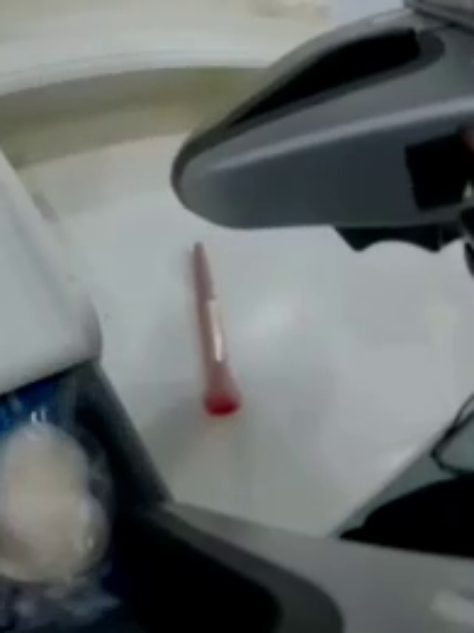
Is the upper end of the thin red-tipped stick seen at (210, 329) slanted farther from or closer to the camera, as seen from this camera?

Farther.

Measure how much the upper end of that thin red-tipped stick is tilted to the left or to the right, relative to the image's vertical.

9° left.

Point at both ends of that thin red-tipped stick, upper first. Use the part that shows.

(195, 244) and (222, 416)

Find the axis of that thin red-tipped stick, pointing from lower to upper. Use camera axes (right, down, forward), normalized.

(-0.17, -0.84, 0.52)

